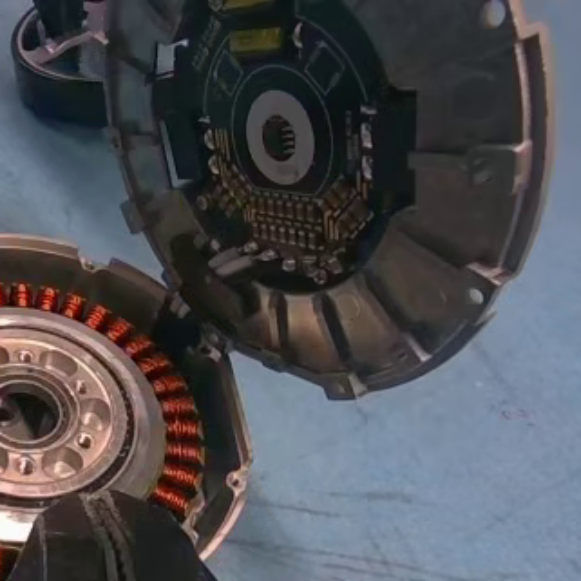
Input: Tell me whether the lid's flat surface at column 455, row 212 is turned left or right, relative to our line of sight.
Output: Left.
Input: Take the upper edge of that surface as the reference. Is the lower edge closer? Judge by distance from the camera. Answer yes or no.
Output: No.
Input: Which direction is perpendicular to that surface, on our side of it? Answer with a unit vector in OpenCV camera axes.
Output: [-0.78, 0.30, -0.54]
